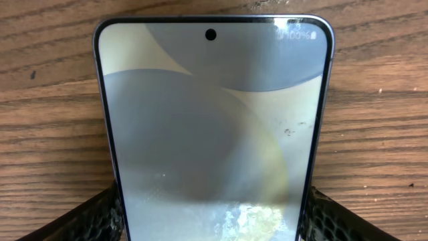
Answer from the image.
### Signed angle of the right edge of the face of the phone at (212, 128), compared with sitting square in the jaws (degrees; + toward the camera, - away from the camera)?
1

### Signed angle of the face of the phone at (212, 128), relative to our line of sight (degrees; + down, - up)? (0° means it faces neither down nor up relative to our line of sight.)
22

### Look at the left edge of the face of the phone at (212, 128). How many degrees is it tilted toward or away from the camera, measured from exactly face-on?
away from the camera by 2°

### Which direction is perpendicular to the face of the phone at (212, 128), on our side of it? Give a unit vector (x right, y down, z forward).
[-0.03, 0.35, -0.94]

